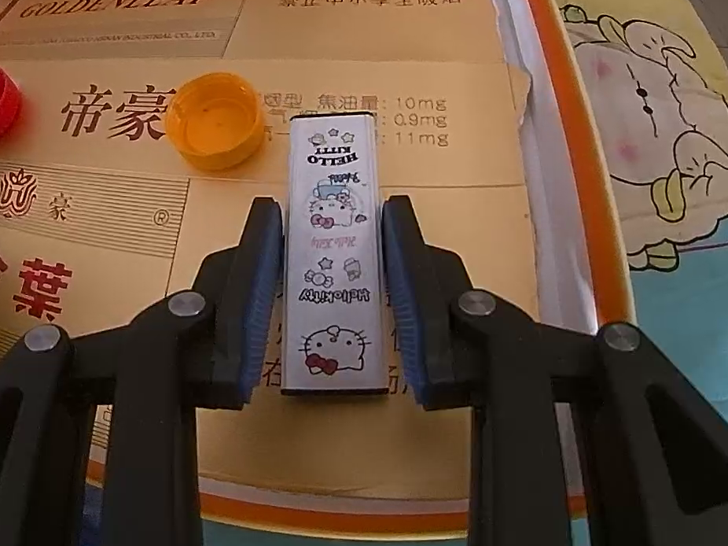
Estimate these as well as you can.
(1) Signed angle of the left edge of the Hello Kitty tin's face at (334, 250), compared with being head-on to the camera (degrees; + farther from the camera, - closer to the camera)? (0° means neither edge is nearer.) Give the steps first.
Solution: Normal (right, down, forward): (0.00, -0.27, -0.96)
Result: 3
